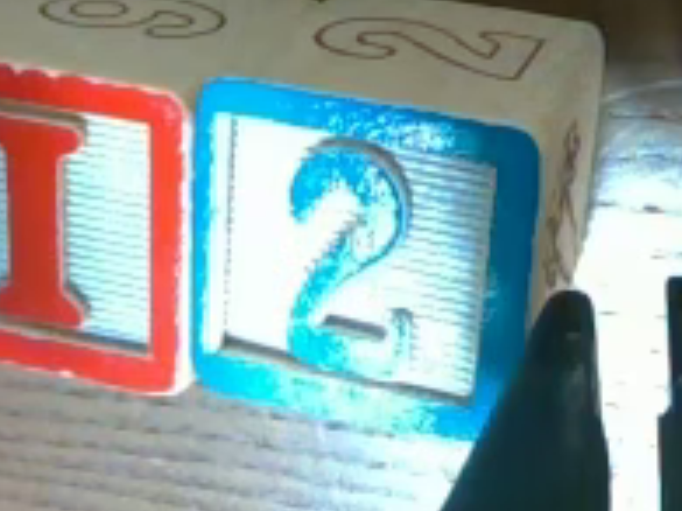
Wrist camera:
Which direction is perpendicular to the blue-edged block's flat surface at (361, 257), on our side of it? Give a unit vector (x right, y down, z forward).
x=-0.37, y=0.43, z=-0.83
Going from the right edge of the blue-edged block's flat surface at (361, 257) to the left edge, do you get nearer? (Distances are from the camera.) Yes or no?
No
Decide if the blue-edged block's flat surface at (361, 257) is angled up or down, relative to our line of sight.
Down
